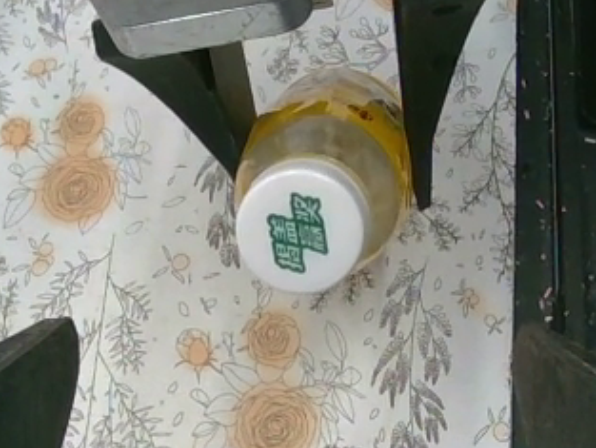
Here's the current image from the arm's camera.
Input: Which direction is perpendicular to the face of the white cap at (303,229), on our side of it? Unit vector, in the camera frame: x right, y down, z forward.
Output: [-0.16, 0.22, -0.96]
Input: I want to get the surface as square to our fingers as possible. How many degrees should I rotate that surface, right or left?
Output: turn it right by 11 deg
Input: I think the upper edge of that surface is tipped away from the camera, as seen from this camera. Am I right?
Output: no
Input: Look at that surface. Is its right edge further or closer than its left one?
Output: closer
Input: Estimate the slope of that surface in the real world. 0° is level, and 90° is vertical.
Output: 36 deg
